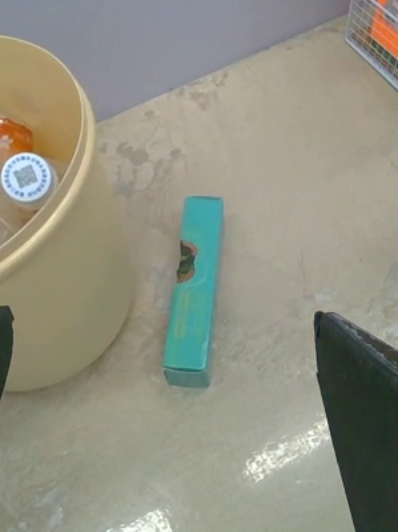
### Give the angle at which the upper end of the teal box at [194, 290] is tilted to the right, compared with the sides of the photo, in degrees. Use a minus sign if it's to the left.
7

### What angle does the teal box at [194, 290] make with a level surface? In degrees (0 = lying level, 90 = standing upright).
0 degrees

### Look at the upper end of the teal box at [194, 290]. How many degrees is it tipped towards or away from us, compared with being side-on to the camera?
26 degrees away from us

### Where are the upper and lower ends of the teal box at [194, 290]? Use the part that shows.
[206, 196] and [182, 387]

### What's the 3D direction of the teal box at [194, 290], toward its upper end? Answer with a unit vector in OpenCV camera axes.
[0.11, -0.88, 0.47]

